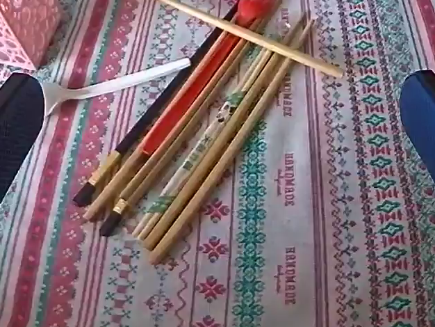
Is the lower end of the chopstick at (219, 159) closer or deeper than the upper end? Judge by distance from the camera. closer
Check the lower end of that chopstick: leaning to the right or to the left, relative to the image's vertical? left
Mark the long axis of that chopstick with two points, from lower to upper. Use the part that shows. (145, 259) and (288, 55)
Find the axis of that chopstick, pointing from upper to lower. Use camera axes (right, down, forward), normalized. x=-0.53, y=0.80, z=-0.28
